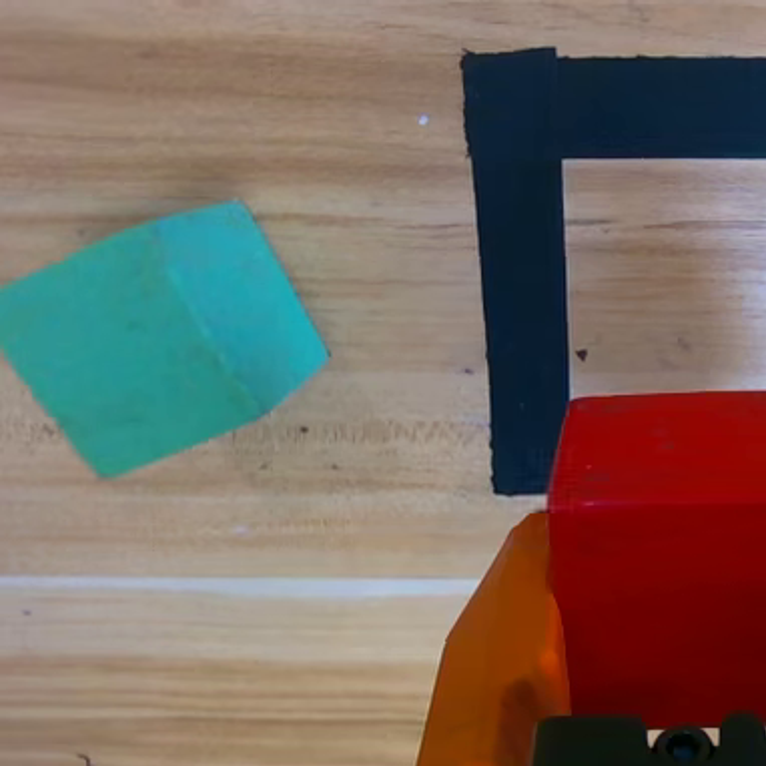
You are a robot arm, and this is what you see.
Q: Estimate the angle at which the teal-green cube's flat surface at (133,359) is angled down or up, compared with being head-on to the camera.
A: Down by 20°
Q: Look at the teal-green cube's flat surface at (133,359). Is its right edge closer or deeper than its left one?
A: Closer
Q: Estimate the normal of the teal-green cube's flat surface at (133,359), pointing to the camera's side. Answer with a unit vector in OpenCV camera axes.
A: [-0.27, 0.31, -0.91]
